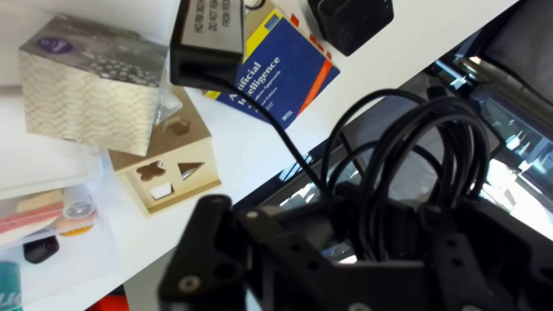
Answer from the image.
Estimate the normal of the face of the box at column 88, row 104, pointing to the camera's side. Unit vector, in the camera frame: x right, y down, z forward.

[0.16, 0.63, -0.76]

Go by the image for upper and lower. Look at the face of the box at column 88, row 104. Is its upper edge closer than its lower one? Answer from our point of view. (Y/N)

Y

